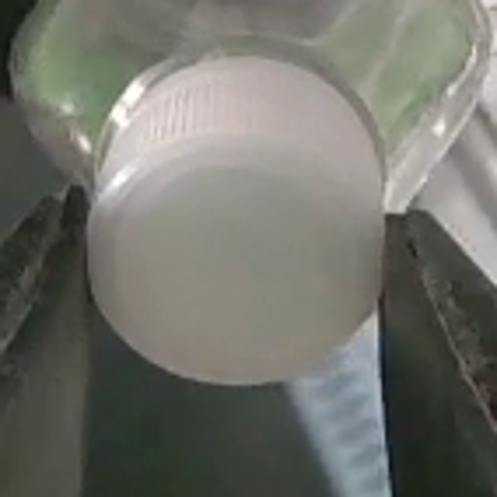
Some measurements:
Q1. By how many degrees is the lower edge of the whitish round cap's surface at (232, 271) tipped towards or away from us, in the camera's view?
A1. away from us by 31°

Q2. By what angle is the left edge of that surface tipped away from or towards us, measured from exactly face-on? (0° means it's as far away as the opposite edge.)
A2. towards us by 1°

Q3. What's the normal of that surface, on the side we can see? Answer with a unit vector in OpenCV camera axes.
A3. [0.03, 0.50, -0.86]

